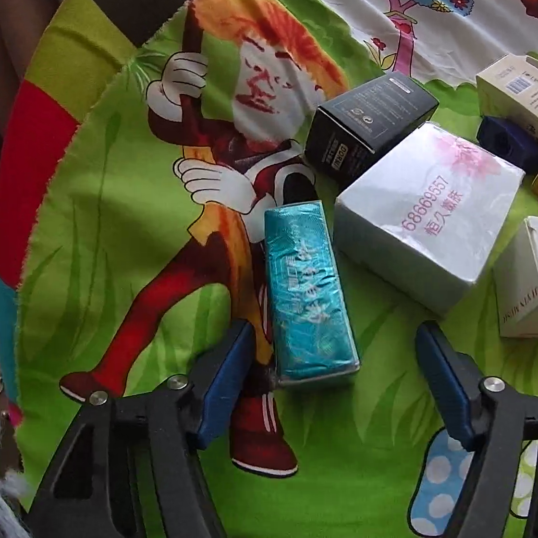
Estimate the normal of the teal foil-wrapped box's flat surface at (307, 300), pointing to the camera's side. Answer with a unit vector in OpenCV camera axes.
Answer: [-0.17, -0.44, -0.88]
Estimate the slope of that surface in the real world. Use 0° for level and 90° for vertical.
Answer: 4°
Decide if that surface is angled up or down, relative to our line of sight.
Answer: Up
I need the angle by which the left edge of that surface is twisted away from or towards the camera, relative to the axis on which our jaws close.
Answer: 0°
